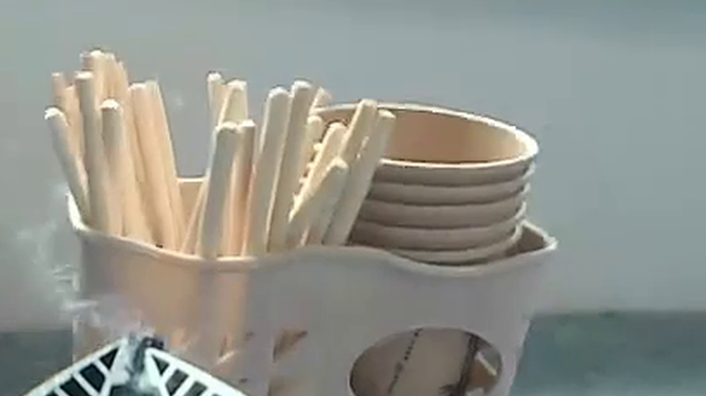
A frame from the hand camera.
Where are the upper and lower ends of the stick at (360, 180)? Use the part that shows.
(389, 111) and (331, 246)
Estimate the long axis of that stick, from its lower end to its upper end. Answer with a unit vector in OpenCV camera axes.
x=0.37, y=-0.90, z=-0.23
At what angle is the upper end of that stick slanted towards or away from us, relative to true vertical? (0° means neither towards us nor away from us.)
away by 2 degrees
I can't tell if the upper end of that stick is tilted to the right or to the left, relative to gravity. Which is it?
right
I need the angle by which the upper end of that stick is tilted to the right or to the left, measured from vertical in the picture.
right by 23 degrees
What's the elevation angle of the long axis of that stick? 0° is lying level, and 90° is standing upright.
76 degrees
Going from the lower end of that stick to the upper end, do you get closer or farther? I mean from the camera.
closer
